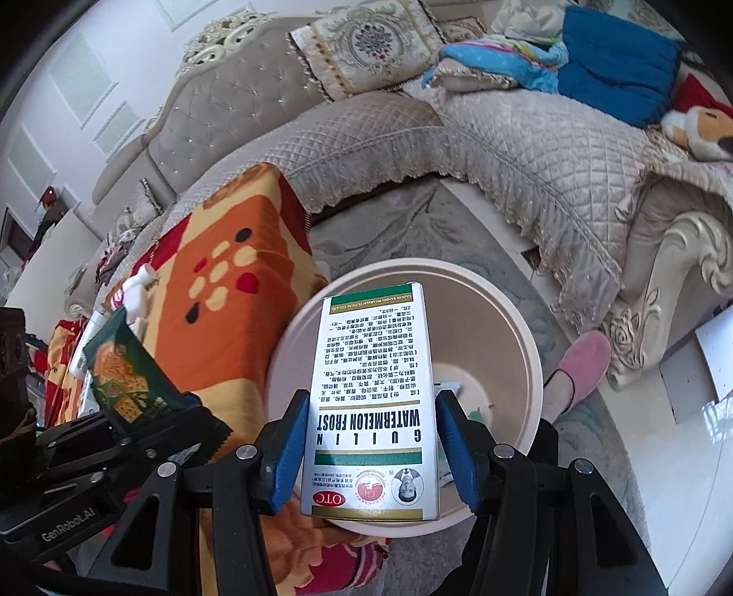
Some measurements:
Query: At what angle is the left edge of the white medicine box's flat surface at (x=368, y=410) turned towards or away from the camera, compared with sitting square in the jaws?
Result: away from the camera by 15°
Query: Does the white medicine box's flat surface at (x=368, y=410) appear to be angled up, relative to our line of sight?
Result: yes
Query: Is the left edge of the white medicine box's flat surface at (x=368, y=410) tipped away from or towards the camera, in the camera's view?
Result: away from the camera
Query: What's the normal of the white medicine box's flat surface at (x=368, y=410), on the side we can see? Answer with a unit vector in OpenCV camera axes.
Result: x=-0.26, y=-0.60, z=-0.75
